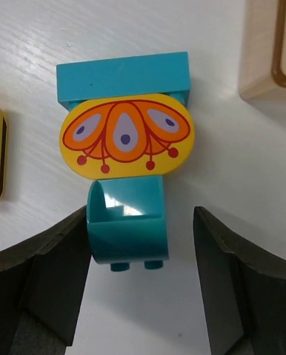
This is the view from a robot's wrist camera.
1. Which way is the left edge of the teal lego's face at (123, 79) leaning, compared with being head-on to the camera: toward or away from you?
away from me
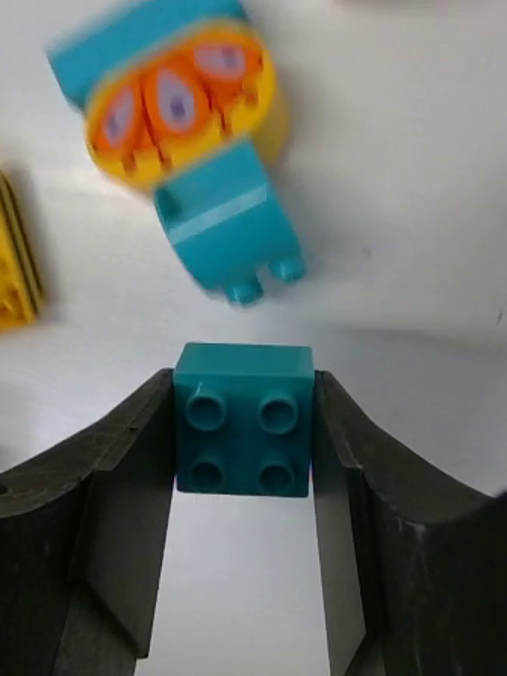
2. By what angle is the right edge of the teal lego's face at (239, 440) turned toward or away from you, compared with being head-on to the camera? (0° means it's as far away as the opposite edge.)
2 degrees toward me
